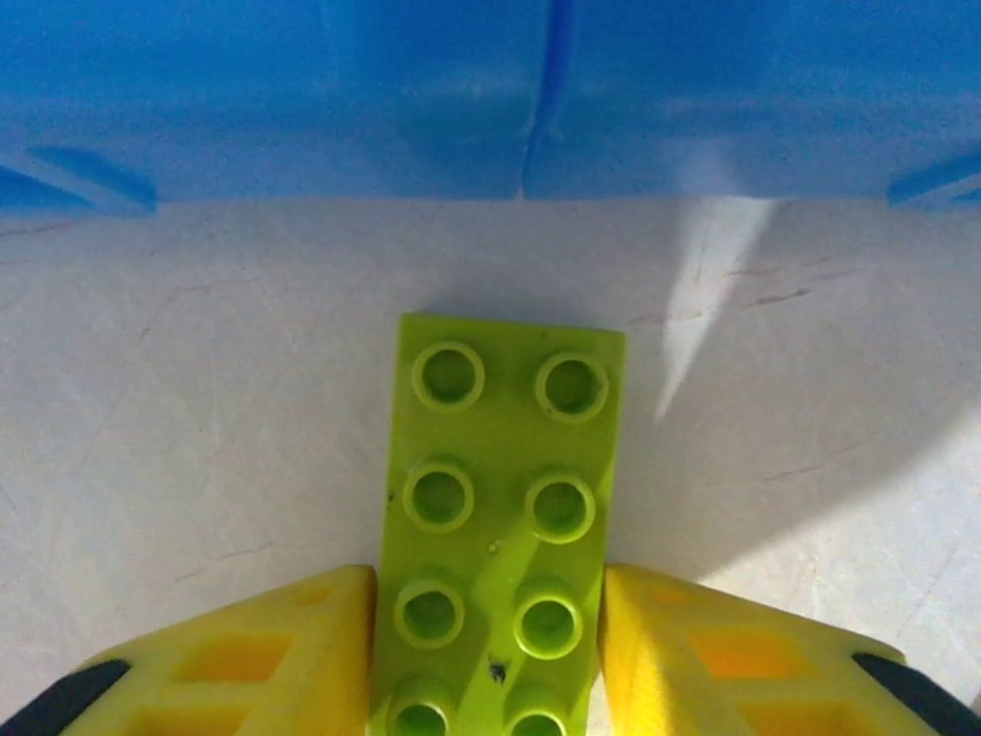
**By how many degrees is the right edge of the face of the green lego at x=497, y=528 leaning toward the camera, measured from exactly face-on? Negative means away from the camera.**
-1

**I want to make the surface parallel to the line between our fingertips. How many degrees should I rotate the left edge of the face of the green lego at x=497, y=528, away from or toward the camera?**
0°.

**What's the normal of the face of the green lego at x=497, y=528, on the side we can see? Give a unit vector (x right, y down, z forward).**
x=0.01, y=0.04, z=-1.00

